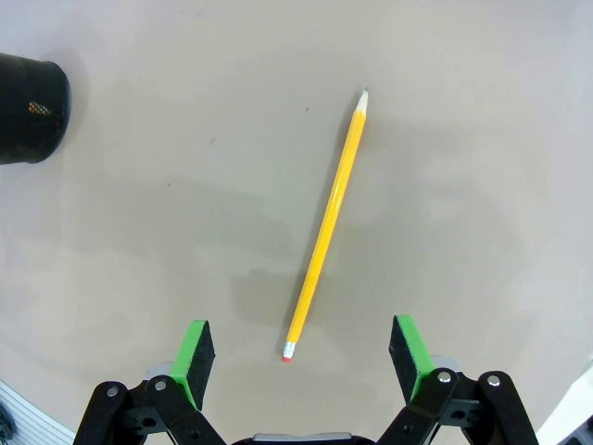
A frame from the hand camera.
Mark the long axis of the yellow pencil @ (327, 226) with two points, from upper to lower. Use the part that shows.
(366, 89) and (285, 361)
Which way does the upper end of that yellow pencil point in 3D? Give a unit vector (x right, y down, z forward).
x=0.26, y=-0.94, z=-0.20
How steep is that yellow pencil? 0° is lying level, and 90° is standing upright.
0 deg.
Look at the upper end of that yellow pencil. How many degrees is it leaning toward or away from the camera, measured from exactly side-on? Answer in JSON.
{"direction": "toward", "degrees": 13}
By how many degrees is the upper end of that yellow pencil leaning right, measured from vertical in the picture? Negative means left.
17
